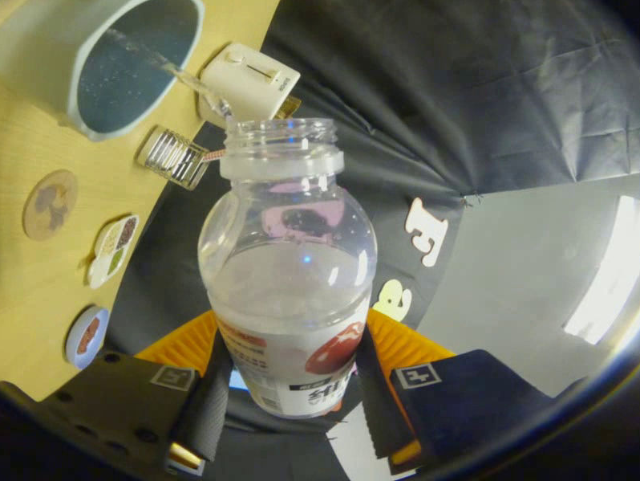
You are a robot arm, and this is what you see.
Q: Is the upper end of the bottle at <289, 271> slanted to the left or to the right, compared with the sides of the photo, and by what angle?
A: 4 deg left
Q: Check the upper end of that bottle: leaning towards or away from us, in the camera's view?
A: towards
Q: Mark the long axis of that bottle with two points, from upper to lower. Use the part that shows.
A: <280, 119> and <302, 418>
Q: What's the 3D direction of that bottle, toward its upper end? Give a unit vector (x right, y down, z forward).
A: x=-0.04, y=-0.98, z=-0.21
